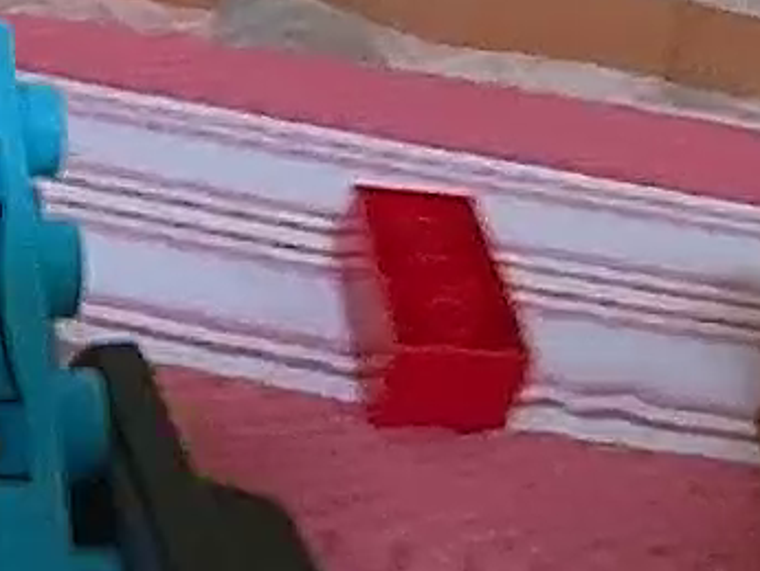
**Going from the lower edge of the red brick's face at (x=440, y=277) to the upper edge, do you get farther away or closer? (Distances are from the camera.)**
farther away

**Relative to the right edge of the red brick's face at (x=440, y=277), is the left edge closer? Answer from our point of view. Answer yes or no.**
yes

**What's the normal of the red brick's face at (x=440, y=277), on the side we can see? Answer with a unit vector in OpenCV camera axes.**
[0.22, -0.79, -0.57]

